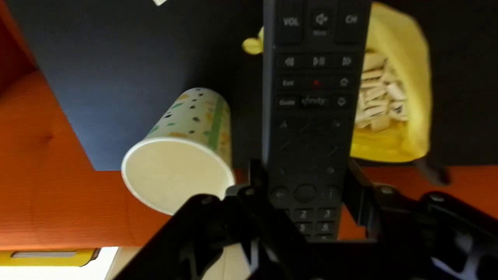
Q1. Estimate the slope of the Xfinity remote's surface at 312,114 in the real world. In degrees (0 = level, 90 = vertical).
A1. 19°.

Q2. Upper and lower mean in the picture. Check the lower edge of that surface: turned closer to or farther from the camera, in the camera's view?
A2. Farther.

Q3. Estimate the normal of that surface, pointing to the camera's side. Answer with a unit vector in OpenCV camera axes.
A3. (0.05, 0.34, -0.94)

